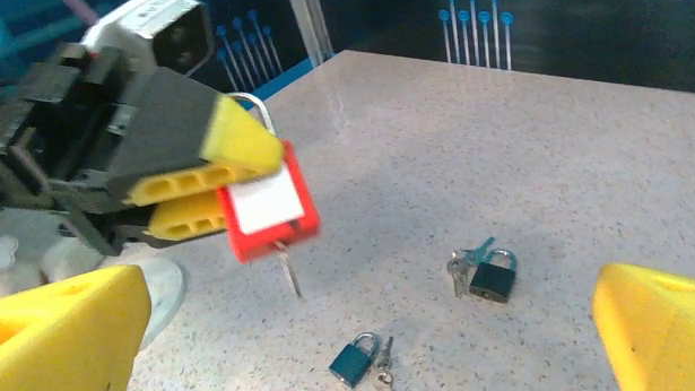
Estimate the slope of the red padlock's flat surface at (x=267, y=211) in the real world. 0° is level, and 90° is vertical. 32 degrees
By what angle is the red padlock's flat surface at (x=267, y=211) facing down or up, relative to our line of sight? 22 degrees up
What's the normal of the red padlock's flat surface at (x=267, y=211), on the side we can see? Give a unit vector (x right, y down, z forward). (0.07, -0.41, -0.91)
